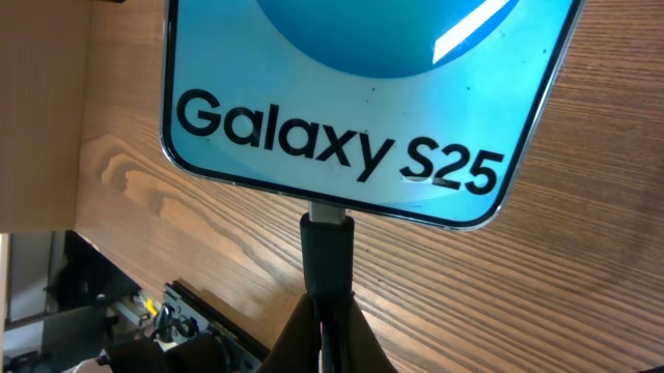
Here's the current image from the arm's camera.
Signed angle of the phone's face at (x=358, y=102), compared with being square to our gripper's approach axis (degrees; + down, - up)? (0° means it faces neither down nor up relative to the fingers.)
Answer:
-9
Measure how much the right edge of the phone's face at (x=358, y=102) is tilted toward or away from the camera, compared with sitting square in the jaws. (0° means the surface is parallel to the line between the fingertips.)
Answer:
3 deg toward.
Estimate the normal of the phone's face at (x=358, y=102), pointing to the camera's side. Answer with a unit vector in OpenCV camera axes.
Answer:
[-0.05, 0.27, -0.96]
